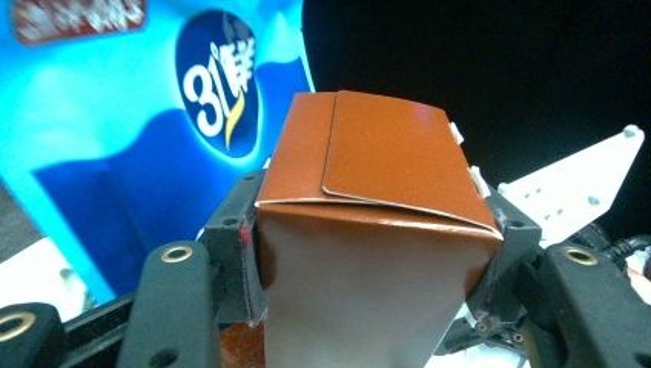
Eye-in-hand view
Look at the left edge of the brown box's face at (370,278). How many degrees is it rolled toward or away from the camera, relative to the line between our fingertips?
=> 3 degrees away
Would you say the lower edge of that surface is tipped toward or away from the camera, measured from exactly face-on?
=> Away
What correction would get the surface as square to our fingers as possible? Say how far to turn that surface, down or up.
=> Turn it 16 degrees up
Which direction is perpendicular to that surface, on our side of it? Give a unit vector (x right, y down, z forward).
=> (-0.05, 0.56, -0.83)
